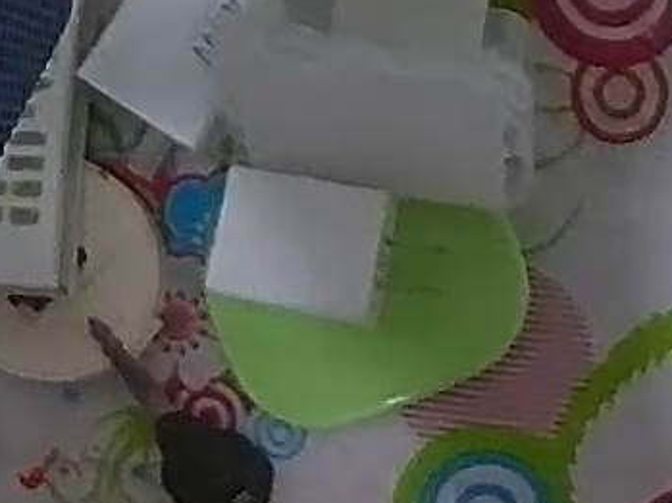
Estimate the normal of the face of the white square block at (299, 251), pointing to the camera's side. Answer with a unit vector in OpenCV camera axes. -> x=-0.16, y=-0.16, z=-0.98
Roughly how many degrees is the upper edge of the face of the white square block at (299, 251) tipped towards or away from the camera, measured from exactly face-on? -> Away by 9 degrees.
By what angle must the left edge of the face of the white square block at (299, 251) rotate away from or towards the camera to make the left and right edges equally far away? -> Turn it towards the camera by 11 degrees.
